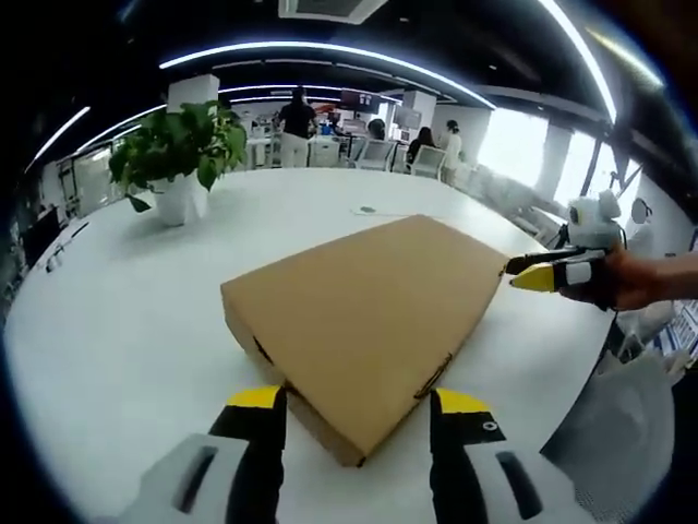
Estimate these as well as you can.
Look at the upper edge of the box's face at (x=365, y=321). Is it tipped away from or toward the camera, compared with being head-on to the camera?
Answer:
away
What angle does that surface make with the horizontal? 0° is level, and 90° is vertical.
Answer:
1°
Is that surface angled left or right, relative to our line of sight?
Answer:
right
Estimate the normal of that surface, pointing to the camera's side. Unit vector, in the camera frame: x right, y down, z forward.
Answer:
[0.09, -0.84, -0.54]
